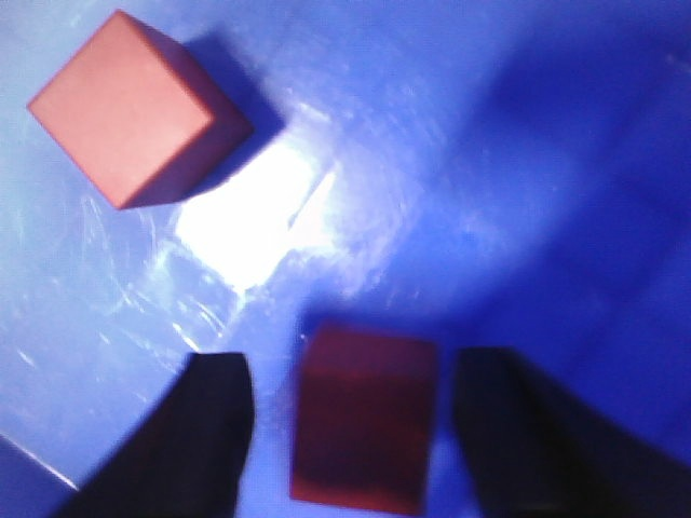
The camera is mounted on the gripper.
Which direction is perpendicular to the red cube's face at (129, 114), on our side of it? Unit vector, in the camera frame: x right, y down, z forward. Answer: (-0.01, 0.09, -1.00)
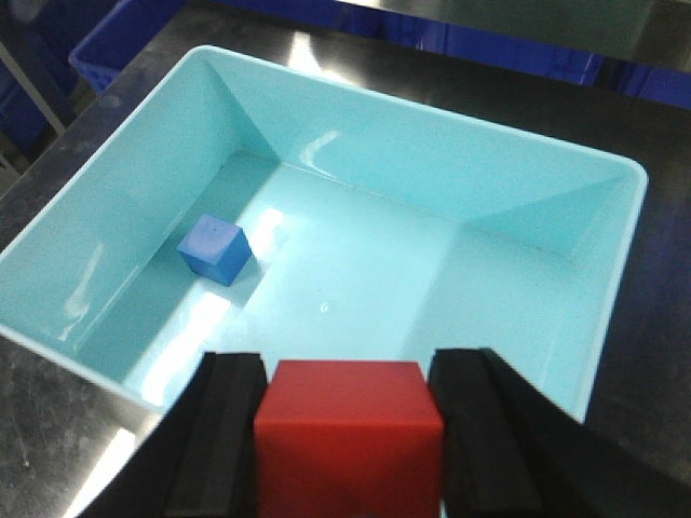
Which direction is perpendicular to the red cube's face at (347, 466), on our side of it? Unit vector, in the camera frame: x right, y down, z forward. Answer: (0.02, 0.26, -0.97)
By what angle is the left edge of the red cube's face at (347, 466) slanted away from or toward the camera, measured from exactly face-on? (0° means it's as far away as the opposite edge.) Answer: 2 degrees toward
